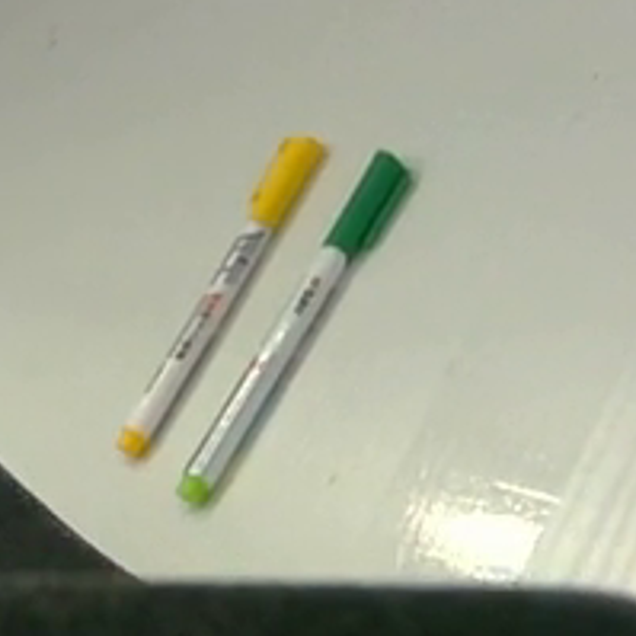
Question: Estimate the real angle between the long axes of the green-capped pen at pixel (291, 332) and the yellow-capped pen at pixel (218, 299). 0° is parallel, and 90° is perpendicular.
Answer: 3°.

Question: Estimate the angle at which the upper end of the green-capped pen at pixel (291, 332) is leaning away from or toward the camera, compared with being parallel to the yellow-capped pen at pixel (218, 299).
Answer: Toward the camera by 2°.

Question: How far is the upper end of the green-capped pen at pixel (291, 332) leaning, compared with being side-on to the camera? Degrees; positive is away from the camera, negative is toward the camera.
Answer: 18

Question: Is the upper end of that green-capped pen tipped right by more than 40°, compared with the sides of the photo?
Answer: No.

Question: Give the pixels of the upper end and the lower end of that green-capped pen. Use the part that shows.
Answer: (398, 158) and (185, 500)

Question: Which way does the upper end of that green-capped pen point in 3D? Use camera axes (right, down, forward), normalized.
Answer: (0.48, -0.82, 0.31)

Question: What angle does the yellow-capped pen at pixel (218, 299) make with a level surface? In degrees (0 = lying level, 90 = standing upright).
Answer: 1°.

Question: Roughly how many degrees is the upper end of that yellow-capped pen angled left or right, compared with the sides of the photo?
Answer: Right by 30°.

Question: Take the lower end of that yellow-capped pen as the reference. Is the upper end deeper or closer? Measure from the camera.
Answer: Deeper.

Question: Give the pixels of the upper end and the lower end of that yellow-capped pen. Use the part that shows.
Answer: (310, 138) and (127, 456)

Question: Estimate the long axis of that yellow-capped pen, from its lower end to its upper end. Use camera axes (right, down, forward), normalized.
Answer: (0.44, -0.83, 0.35)

